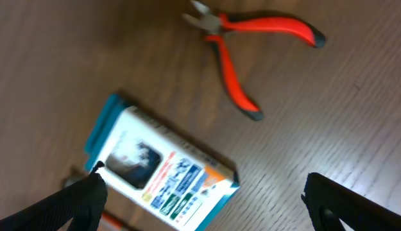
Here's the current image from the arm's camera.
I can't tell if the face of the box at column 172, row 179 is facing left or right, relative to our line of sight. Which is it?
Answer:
Left
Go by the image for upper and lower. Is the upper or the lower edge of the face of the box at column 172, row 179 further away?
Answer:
Lower
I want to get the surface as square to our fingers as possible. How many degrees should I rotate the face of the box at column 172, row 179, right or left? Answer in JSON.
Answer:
{"turn": "right", "degrees": 9}
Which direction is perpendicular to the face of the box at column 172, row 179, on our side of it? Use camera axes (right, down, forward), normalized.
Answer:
[-0.17, 0.24, -0.96]
